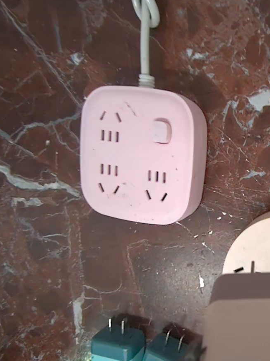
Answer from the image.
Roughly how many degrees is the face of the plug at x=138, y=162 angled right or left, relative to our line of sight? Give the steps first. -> Normal (right, down, forward): (-0.58, 0.08, -0.81)
Result: 35 deg left
